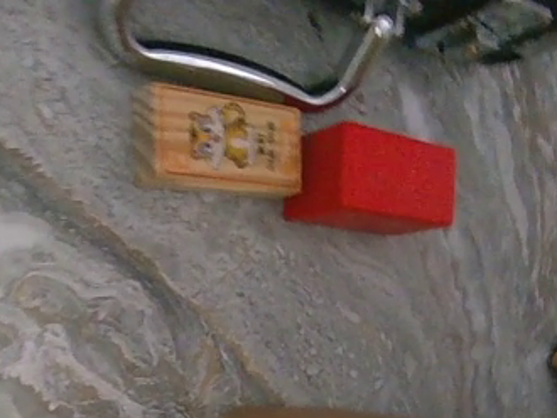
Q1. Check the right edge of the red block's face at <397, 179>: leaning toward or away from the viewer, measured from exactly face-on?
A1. Away from the viewer

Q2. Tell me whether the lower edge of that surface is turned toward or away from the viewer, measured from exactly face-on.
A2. Toward the viewer

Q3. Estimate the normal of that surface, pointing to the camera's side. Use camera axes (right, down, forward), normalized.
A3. (0.65, -0.11, -0.75)

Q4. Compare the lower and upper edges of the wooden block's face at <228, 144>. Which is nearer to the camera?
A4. The lower edge

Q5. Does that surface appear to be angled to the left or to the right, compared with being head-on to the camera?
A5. To the right

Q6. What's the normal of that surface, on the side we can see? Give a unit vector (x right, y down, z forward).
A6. (0.65, -0.14, -0.75)

